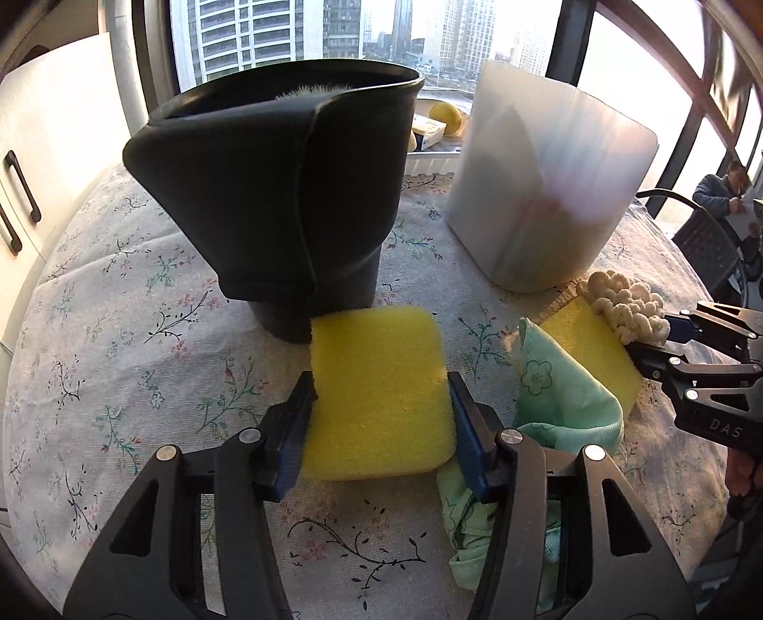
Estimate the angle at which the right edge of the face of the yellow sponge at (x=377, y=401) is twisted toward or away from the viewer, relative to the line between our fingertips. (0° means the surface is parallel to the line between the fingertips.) Toward by 1 degree
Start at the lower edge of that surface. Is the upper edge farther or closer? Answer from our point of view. Farther
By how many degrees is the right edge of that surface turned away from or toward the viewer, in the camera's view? Toward by 1 degree
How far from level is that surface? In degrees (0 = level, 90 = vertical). 6 degrees
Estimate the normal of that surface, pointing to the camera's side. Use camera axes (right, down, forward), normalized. [0.00, -0.51, -0.86]
